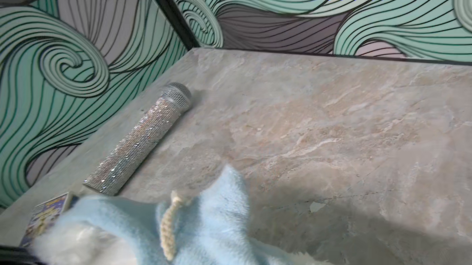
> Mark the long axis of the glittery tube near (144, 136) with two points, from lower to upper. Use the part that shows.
(97, 191) and (186, 88)
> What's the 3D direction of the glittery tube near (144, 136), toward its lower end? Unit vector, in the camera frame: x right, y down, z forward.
(-0.51, 0.73, -0.46)
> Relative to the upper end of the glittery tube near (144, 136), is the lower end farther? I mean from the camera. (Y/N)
N
